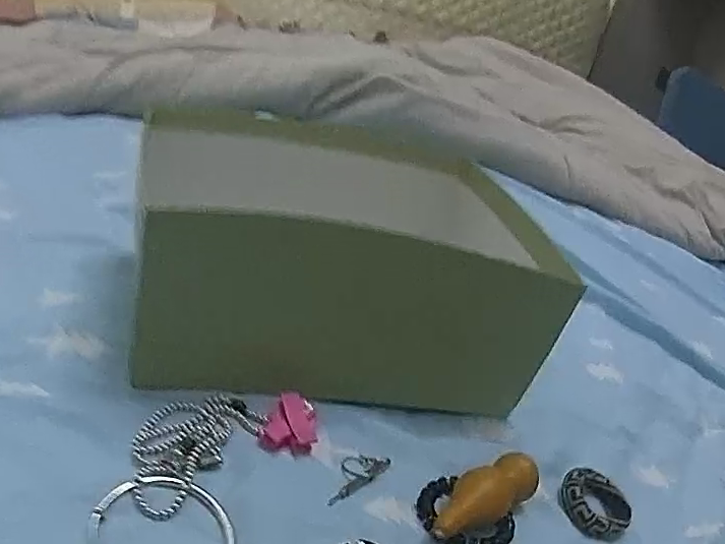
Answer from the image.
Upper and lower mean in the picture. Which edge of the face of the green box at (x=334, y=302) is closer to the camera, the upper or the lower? upper
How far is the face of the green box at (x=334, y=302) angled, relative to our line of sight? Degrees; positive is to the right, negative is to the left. 14
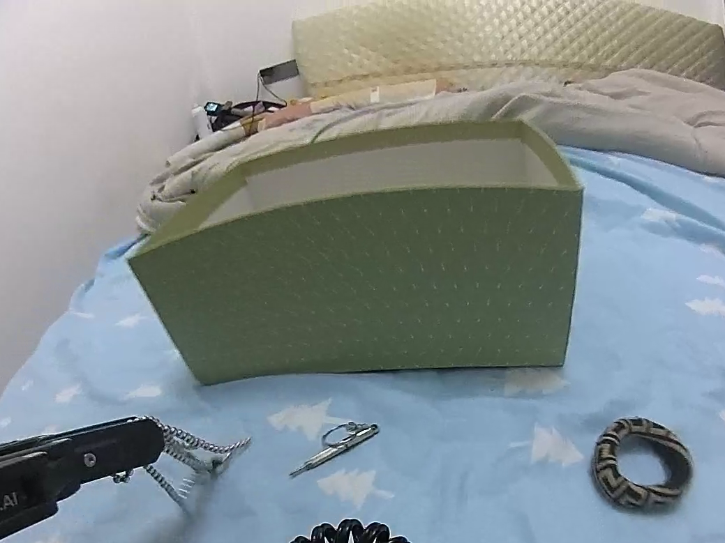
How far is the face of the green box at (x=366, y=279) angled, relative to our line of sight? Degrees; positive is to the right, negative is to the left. -12
